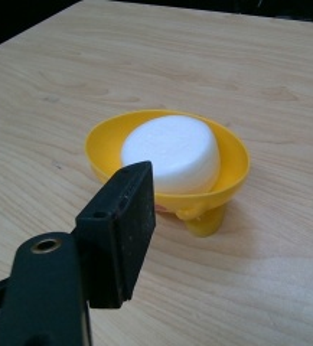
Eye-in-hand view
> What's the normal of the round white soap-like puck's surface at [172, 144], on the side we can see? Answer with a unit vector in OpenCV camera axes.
(-0.25, -0.67, -0.69)
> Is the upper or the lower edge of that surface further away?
Upper.
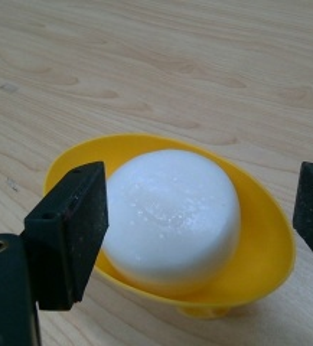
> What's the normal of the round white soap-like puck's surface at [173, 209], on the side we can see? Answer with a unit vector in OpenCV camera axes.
(-0.17, -0.59, -0.79)
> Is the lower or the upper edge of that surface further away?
Upper.
